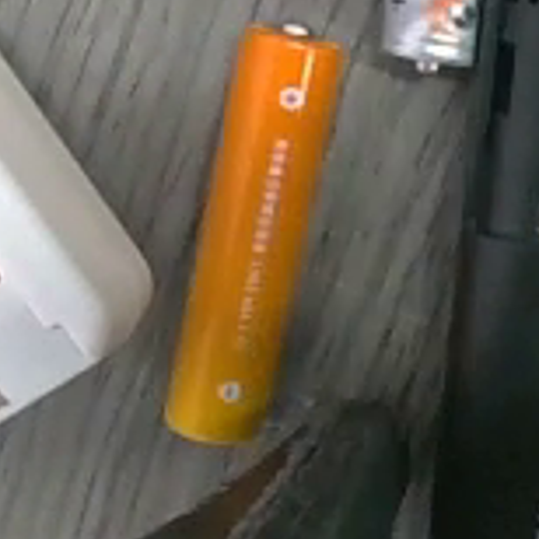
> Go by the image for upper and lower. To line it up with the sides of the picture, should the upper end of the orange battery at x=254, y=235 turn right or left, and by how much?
Turn it left by 11°.
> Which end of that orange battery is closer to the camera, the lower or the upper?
Upper.
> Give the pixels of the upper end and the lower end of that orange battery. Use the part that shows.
x=294, y=28 and x=215, y=444
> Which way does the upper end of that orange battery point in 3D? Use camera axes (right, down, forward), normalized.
[0.18, -0.95, -0.25]
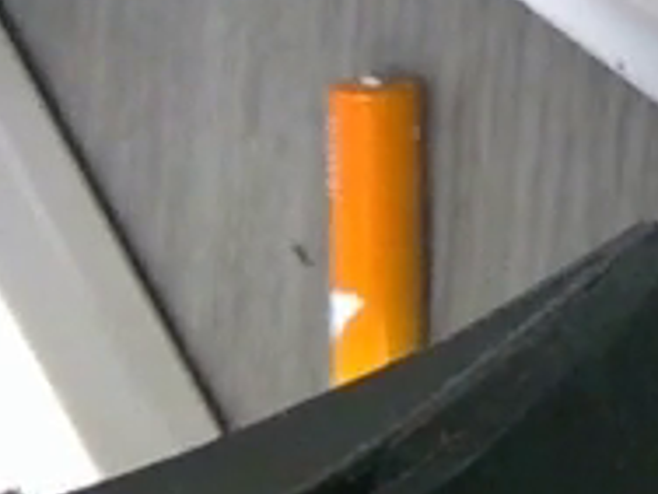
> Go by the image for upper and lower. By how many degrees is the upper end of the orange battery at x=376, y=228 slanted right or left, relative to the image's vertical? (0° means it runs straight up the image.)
0°.
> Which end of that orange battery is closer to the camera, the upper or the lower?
Upper.
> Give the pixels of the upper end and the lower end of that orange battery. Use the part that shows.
x=375, y=78 and x=377, y=380
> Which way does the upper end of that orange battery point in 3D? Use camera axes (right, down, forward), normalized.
[-0.03, -0.97, -0.25]
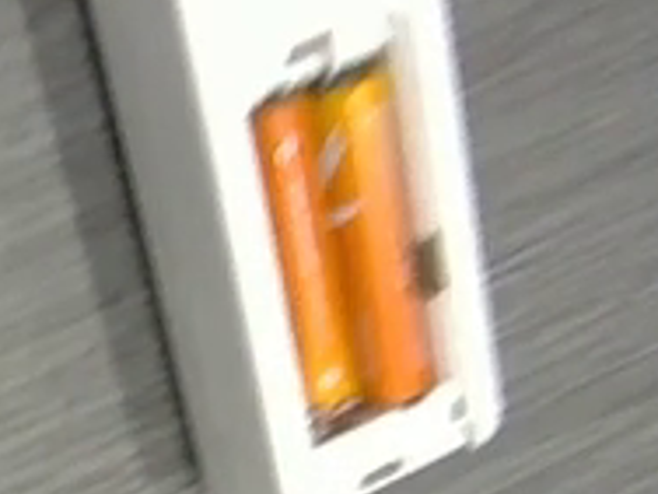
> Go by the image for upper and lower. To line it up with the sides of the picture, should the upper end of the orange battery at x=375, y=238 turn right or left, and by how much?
Turn it right by 9°.
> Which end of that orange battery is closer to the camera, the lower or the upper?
Upper.
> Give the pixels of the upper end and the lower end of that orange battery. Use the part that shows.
x=348, y=65 and x=400, y=405
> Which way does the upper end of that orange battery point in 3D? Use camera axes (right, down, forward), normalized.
[-0.19, -0.94, -0.27]
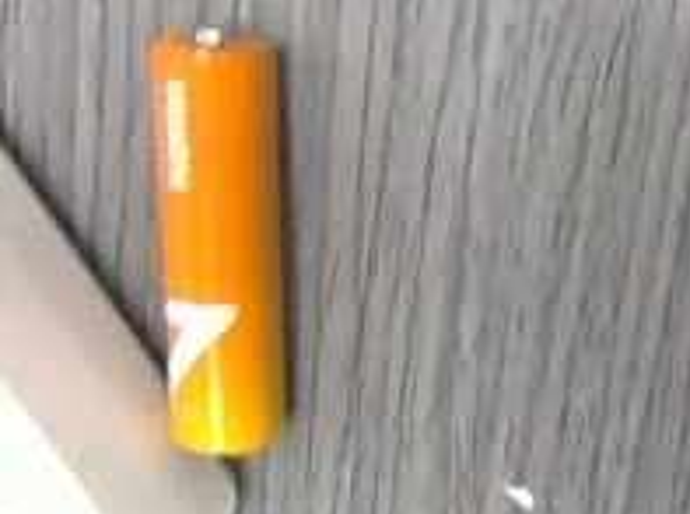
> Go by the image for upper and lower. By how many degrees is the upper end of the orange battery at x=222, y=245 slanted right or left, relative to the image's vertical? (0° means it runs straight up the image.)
Left by 2°.
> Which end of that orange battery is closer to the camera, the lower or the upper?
Upper.
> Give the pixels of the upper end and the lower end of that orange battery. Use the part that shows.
x=215, y=29 and x=230, y=456
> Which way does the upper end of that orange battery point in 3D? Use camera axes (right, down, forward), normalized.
[0.01, -0.97, -0.24]
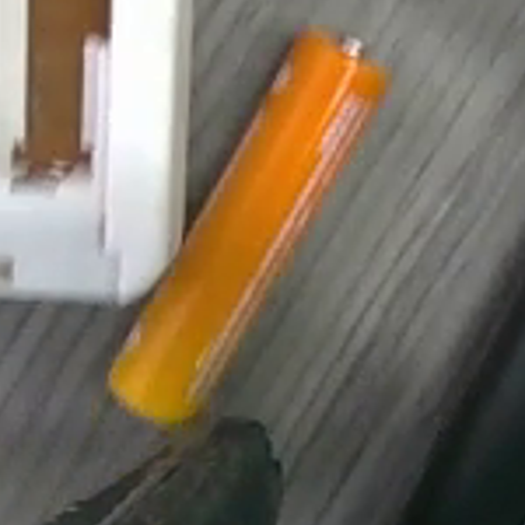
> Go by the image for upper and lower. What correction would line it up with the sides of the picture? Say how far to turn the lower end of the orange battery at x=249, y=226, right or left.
Turn it right by 28°.
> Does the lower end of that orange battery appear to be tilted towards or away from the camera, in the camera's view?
Away.
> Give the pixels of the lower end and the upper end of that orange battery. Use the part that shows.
x=146, y=418 and x=351, y=39
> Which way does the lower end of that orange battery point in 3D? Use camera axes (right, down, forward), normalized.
[-0.46, 0.87, 0.17]
